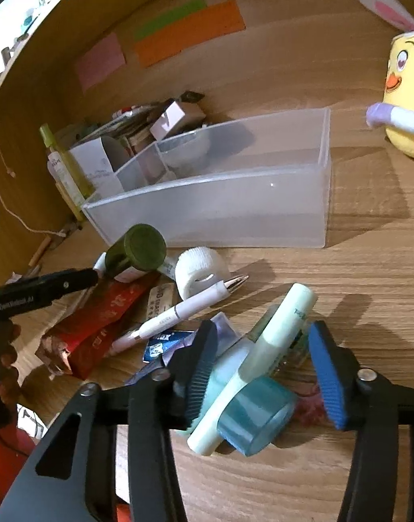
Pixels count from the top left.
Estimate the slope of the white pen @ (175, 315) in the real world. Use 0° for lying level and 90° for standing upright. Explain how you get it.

Ends: right (247, 276); left (104, 353)
Axis, left to right (right, down, forward): x=0.85, y=-0.48, z=-0.22
Up: x=-0.39, y=-0.67, z=-0.63
Result: 7 degrees.

